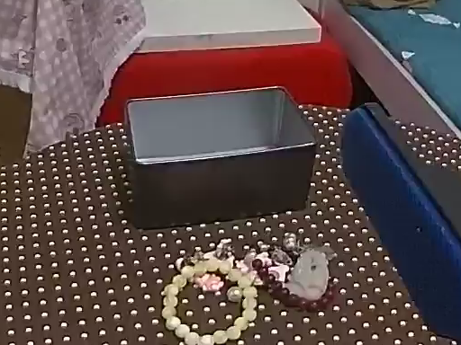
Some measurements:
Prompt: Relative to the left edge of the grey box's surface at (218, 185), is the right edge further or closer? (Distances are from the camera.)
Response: further

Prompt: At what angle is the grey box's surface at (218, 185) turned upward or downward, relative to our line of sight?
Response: down by 40°

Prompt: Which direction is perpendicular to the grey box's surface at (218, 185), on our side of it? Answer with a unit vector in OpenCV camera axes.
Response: [0.22, 0.62, -0.76]

